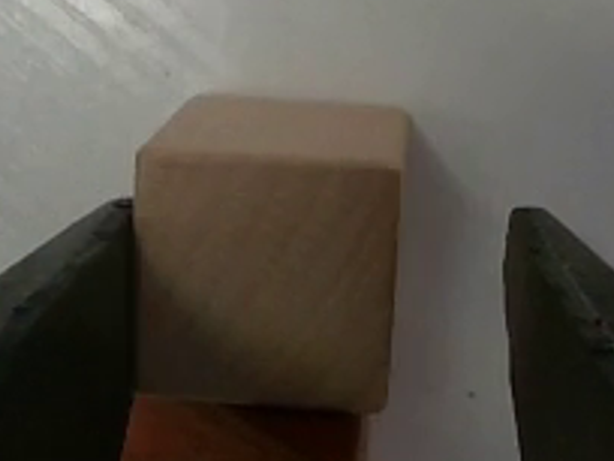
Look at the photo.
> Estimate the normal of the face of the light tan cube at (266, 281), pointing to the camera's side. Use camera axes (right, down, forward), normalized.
(-0.08, 0.26, -0.96)
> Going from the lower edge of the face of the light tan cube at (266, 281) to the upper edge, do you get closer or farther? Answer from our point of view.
Closer.
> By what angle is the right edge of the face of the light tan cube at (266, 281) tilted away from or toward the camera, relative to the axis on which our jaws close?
Toward by 1°.
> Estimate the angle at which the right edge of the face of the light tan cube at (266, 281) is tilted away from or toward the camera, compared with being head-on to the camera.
Toward by 7°.
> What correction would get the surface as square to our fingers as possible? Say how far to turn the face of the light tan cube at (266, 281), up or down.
Turn it down by 42°.
